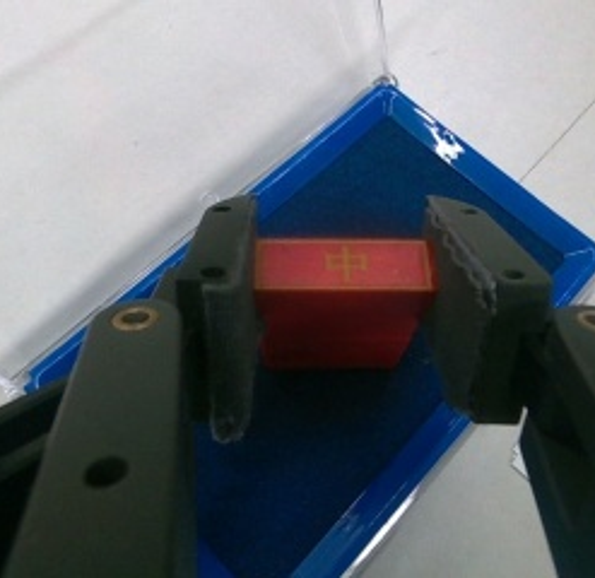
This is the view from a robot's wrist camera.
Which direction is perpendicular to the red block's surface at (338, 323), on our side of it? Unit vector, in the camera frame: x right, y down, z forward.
(0.04, 0.79, -0.62)
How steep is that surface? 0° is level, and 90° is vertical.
73°.
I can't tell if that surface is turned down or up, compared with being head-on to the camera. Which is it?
Down.
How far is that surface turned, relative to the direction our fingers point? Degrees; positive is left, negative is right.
-3
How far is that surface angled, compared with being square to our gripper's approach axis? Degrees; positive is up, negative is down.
-34
